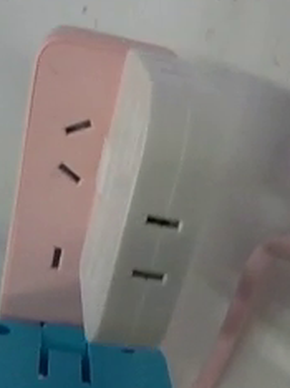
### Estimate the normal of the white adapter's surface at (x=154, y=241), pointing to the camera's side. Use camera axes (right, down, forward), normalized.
(0.02, 0.30, -0.95)

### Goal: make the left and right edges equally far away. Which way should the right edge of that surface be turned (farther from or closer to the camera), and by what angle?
Turn it closer to the camera by 2 degrees

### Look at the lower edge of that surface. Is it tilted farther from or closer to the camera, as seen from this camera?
Farther from the camera

